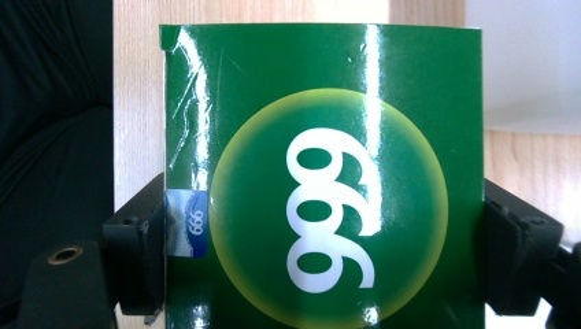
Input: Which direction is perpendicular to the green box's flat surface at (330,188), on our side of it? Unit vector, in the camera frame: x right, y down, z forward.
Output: (0.02, 0.03, -1.00)
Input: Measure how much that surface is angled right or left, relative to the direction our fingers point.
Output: right by 1 degree
